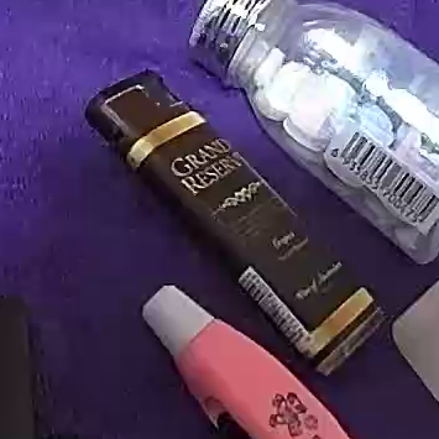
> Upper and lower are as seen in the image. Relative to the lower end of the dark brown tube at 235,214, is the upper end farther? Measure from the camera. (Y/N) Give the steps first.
Ends: upper 105,84; lower 358,351
Axis, lower to upper (right, down, forward): (-0.68, -0.70, 0.21)
Result: Y
